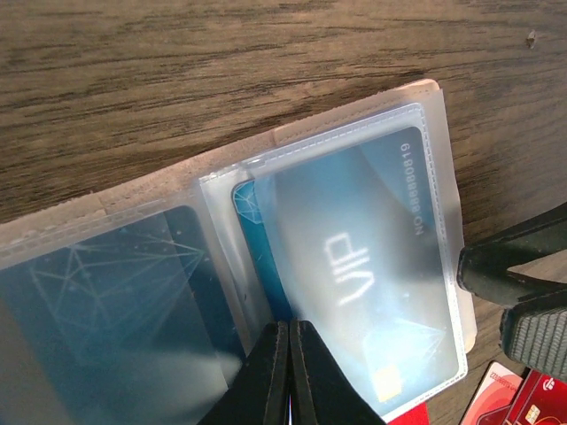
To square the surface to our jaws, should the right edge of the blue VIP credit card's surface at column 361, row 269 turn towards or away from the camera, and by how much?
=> Turn it towards the camera by 21°
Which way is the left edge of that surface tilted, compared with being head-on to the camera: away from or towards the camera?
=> Towards
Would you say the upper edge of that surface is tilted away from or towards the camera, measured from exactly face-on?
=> Towards
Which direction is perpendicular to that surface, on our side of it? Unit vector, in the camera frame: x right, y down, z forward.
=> x=0.35, y=0.17, z=-0.92
